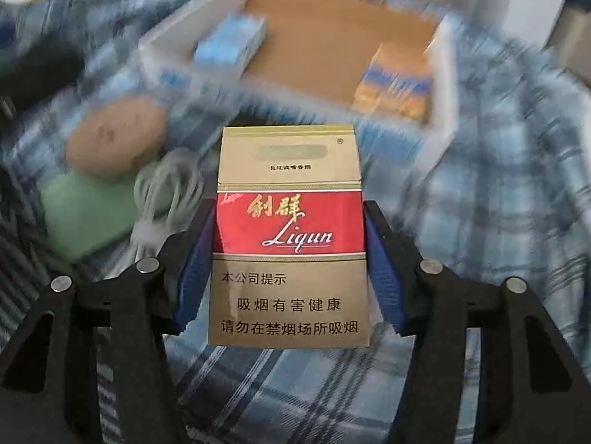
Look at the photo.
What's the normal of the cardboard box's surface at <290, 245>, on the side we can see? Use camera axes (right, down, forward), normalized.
(-0.02, -0.21, -0.98)
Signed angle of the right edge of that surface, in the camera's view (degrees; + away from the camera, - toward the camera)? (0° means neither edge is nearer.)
-2
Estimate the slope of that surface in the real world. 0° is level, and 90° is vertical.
15°
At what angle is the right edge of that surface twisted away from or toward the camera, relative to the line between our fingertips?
3° toward
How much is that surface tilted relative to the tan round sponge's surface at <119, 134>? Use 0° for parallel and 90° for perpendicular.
19°
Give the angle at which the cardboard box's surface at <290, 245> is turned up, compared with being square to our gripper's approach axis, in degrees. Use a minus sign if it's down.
44
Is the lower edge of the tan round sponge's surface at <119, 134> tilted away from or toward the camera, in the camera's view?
toward
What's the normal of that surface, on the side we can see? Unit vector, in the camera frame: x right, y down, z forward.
(0.01, -0.52, -0.85)
